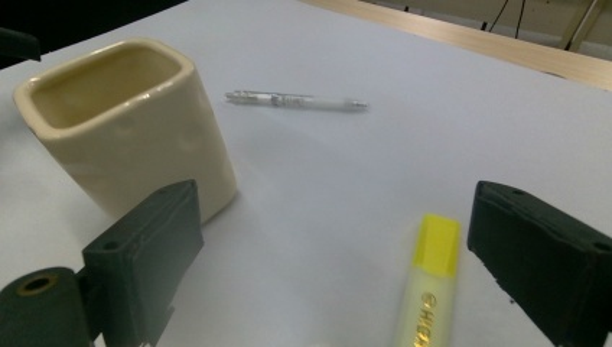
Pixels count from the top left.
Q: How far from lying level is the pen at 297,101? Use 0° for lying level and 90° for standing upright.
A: 0 degrees.
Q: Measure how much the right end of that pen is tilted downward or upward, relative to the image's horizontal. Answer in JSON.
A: {"direction": "down", "degrees": 5}
